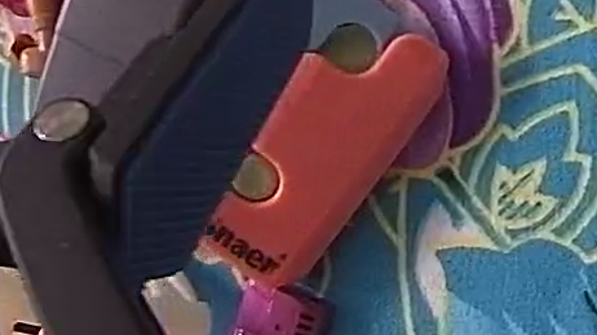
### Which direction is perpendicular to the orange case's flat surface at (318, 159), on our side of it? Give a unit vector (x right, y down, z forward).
(0.00, 0.20, -0.98)

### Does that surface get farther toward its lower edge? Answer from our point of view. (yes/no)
yes

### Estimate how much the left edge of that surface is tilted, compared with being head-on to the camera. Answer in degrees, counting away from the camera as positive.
-1

